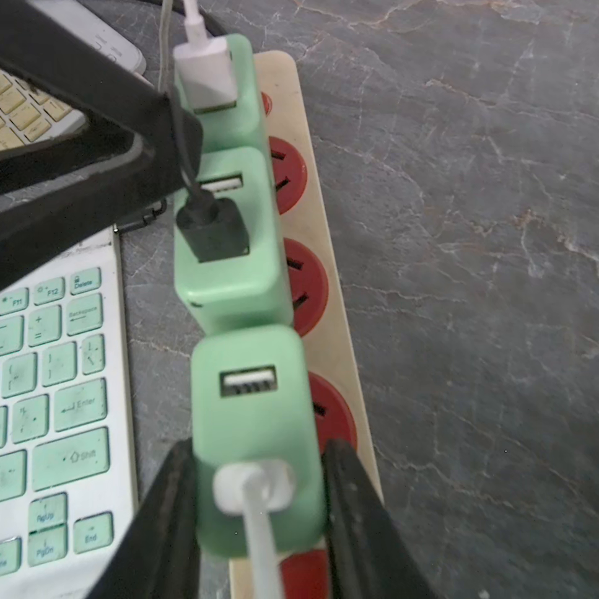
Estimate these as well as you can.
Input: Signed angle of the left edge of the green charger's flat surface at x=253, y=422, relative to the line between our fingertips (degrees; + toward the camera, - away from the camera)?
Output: -5
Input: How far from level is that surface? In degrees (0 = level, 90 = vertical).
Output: 2 degrees
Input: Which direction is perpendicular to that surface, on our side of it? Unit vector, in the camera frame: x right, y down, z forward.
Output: [-0.01, -0.33, -0.94]
